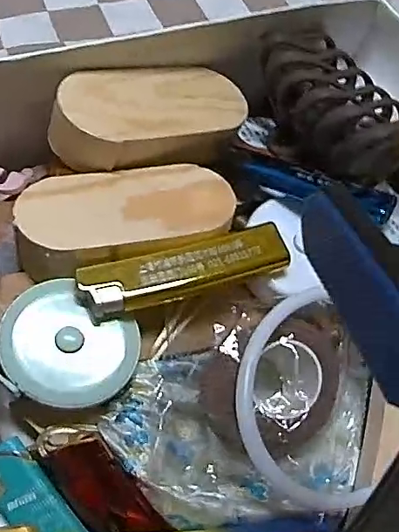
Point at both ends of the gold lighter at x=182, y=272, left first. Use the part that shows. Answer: x=78, y=298 and x=285, y=240
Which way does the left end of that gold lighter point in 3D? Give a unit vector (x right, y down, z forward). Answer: x=-0.92, y=0.25, z=-0.31
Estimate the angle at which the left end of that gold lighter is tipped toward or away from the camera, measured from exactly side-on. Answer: 17° toward
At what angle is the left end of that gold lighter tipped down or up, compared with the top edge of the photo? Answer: 16° down
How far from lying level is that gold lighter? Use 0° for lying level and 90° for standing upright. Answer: 2°
